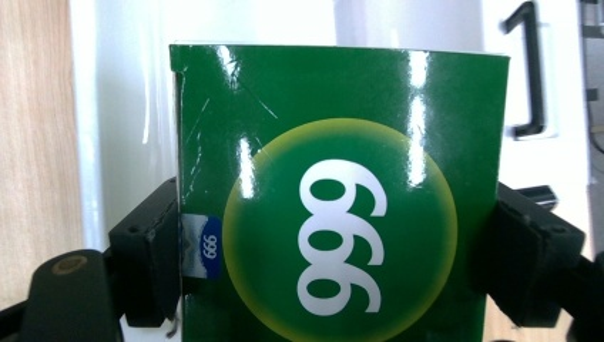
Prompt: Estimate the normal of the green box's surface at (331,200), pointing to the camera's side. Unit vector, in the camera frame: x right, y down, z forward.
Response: (-0.01, 0.15, -0.99)

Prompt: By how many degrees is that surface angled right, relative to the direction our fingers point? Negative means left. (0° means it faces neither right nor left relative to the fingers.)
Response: -1

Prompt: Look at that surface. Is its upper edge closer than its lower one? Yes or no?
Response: Yes

